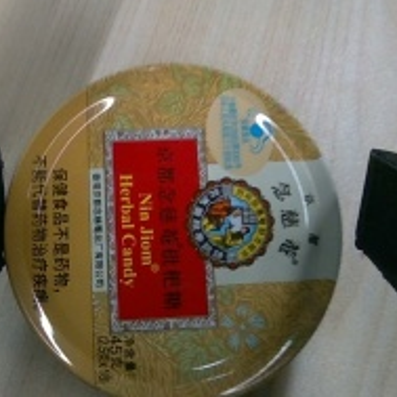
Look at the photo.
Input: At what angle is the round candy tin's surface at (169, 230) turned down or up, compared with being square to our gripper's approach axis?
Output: 28° up.
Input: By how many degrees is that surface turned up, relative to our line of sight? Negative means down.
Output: 0
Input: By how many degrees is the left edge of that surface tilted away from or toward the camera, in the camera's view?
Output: 4° toward the camera.
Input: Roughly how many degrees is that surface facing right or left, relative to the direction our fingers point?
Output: 1° right.
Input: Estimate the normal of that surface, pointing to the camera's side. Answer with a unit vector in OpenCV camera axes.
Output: [0.14, -0.08, -0.99]
